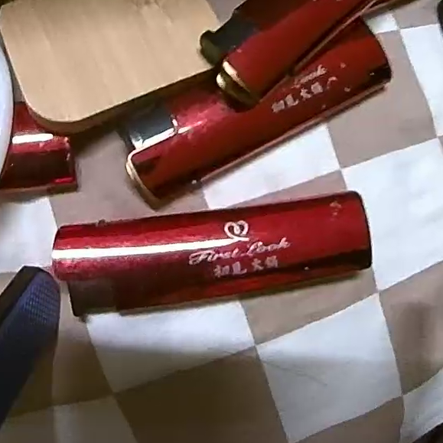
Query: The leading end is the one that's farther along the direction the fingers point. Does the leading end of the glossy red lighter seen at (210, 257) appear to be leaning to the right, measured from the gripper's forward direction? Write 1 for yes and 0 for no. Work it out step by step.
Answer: Ends: right (369, 233); left (51, 272)
Axis, left to right (right, down, forward): (0.97, -0.11, 0.20)
Fingers: (0.05, -0.43, 0.90)
Result: 1
